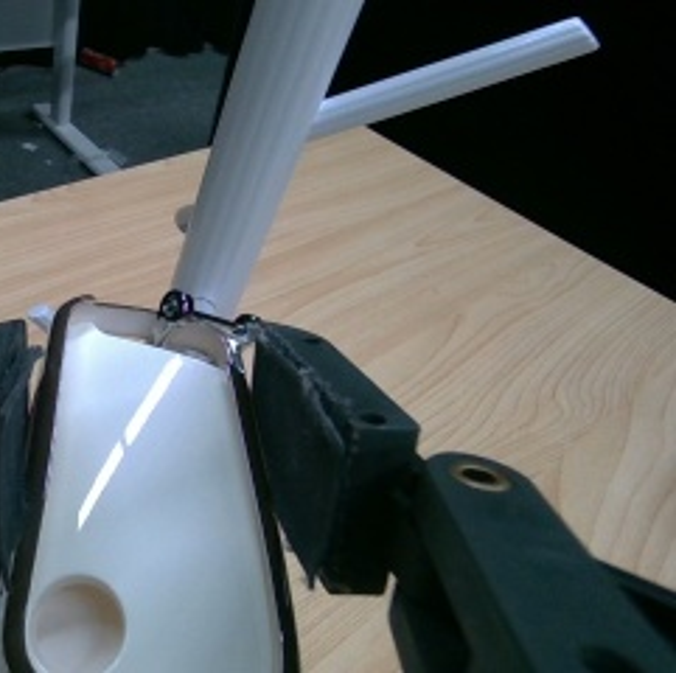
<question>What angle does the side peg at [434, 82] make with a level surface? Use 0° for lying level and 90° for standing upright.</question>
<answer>36°</answer>
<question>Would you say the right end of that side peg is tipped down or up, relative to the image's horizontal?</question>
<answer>up</answer>
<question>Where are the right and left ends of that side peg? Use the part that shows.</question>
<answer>[597, 28] and [307, 124]</answer>
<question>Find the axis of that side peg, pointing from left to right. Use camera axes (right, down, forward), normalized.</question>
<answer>[0.97, -0.14, -0.20]</answer>
